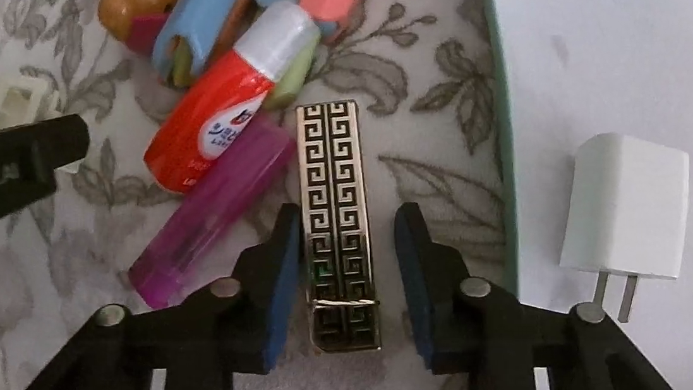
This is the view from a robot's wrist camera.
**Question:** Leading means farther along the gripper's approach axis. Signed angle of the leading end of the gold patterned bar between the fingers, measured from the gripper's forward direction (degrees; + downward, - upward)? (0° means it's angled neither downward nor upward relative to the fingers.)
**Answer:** -51

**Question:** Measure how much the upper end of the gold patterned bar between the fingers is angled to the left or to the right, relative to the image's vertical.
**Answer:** Left by 5 degrees

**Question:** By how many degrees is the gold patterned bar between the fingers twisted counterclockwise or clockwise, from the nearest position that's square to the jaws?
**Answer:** CCW by 7 degrees

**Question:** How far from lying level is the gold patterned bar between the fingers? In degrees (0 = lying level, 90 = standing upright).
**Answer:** 2 degrees

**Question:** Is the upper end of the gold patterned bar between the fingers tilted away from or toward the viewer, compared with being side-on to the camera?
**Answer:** Away

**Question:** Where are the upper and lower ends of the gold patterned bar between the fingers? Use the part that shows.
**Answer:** (325, 102) and (348, 352)

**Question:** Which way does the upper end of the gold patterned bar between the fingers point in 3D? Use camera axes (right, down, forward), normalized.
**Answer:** (-0.10, -0.97, 0.21)

